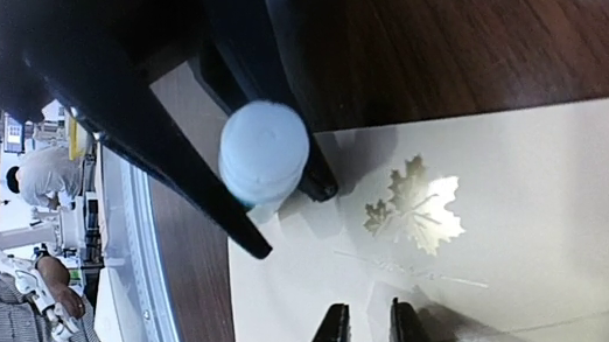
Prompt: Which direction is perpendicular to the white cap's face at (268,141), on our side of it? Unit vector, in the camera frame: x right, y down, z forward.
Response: [0.09, -0.18, -0.98]

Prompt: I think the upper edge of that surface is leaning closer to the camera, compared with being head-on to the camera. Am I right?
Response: Nope

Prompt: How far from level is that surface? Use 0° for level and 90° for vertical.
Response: 62 degrees

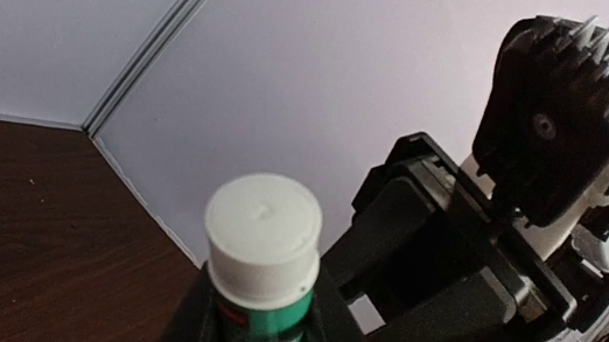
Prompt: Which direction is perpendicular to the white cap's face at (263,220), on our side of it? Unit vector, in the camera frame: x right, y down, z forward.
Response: [0.02, -0.55, -0.84]

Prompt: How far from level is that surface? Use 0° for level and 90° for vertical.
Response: 57 degrees

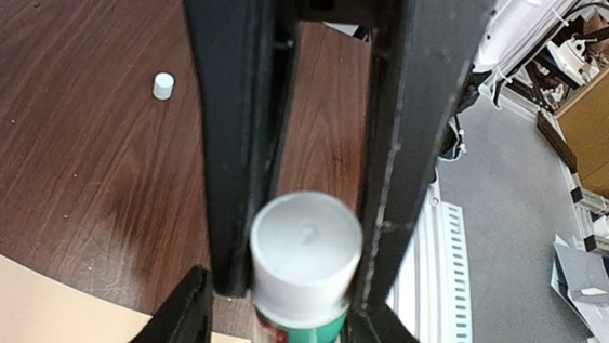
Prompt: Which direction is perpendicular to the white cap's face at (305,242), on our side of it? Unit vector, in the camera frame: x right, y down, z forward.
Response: [0.06, -0.50, -0.86]

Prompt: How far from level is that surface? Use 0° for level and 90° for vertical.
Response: 21 degrees

